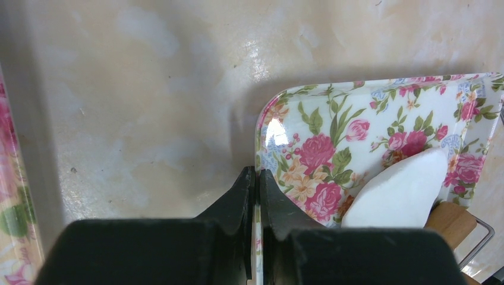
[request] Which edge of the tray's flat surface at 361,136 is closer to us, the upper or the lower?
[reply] upper
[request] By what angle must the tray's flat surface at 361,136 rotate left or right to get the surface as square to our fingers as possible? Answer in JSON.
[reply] {"turn": "left", "degrees": 25}
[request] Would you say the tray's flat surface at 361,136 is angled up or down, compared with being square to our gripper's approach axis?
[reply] up
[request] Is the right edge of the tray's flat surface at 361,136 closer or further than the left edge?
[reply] further
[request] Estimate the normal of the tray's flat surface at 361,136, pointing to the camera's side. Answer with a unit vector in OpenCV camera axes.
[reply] [0.36, 0.31, -0.88]
